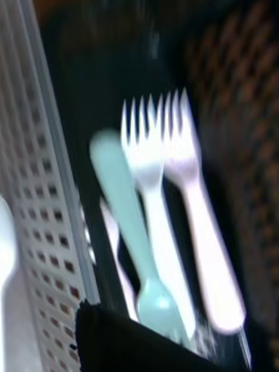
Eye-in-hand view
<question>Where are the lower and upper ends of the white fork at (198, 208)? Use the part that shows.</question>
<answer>(232, 334) and (168, 94)</answer>
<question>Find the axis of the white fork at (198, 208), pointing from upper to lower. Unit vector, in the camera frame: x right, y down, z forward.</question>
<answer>[0.21, 0.97, 0.08]</answer>
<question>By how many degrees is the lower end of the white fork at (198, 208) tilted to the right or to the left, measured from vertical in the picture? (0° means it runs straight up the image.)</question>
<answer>to the right by 15 degrees</answer>
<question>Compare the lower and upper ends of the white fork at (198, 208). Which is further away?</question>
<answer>the lower end</answer>
